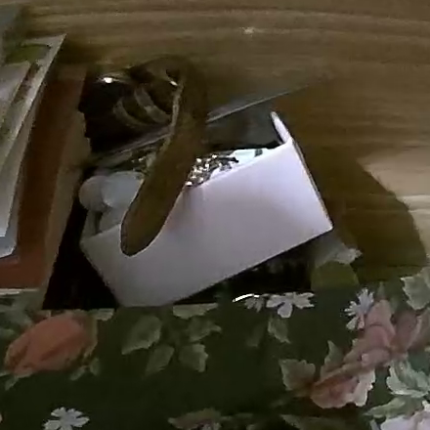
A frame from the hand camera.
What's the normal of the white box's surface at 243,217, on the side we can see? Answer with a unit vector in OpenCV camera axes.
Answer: [0.17, 0.40, -0.90]
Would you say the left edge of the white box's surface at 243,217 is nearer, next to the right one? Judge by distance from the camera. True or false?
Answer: true
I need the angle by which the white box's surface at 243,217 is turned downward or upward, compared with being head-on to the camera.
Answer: 24 deg down
